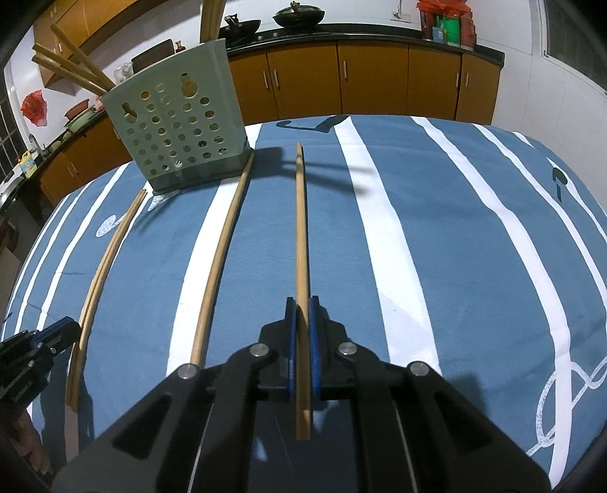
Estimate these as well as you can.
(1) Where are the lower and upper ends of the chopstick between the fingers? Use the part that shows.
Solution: <304, 440> and <300, 141>
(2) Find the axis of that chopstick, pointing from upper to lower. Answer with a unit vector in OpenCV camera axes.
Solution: x=0.02, y=0.77, z=-0.63
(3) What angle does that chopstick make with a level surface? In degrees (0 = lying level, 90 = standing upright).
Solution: 1°
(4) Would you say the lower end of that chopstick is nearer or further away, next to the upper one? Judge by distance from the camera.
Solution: nearer
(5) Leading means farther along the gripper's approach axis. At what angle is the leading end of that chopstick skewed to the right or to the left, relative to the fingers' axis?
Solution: left by 1°
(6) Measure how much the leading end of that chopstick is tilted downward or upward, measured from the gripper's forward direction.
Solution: up by 36°
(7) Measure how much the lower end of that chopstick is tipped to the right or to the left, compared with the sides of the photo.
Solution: right by 1°
